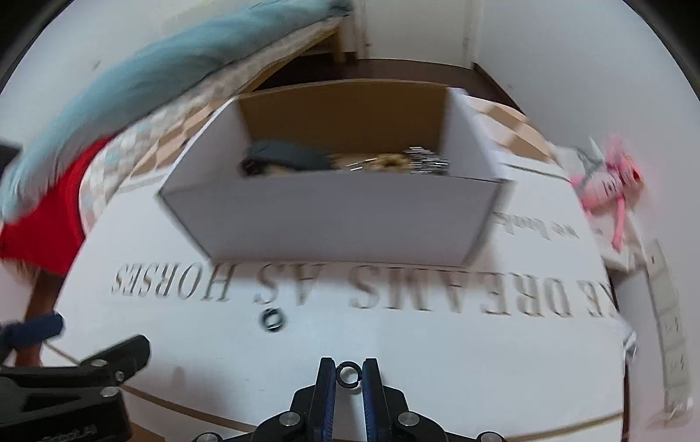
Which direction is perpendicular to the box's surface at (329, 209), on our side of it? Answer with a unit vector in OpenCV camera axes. [-0.08, 0.75, -0.65]
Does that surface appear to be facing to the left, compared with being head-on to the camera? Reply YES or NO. YES
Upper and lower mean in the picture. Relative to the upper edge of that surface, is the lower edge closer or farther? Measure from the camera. Farther.
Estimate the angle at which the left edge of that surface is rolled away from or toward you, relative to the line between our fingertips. 5 deg away.
